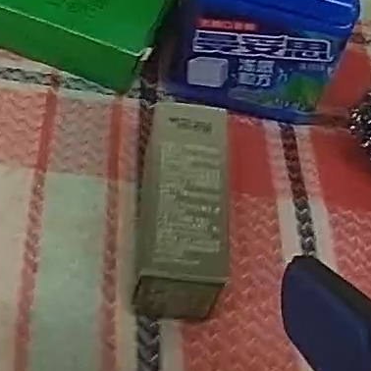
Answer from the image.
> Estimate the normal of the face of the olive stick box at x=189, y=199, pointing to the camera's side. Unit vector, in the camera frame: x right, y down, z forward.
x=0.21, y=-0.59, z=-0.78
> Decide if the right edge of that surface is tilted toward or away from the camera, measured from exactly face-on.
Away
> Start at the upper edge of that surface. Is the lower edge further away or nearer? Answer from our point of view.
Nearer
